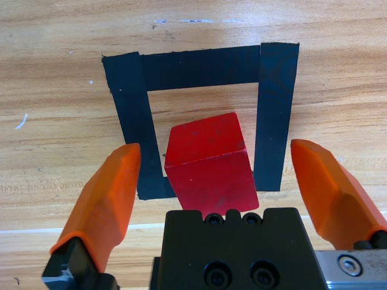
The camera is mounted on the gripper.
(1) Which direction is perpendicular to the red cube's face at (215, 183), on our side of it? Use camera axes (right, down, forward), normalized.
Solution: (-0.03, 0.47, -0.88)
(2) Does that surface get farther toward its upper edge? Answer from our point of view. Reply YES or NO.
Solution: NO
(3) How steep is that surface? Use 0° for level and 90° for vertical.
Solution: 5°
